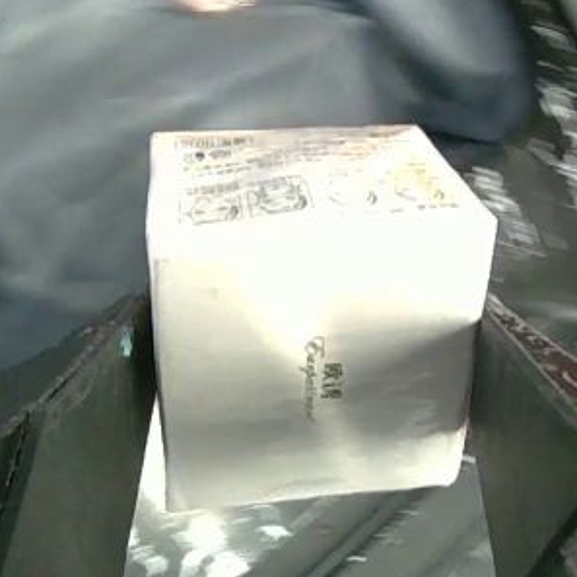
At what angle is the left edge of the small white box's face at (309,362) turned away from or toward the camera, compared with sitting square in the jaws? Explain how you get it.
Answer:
Normal (right, down, forward): x=0.09, y=0.50, z=-0.86
Line between the fingertips: x=1.00, y=0.01, z=-0.03
Result: 8° toward the camera.
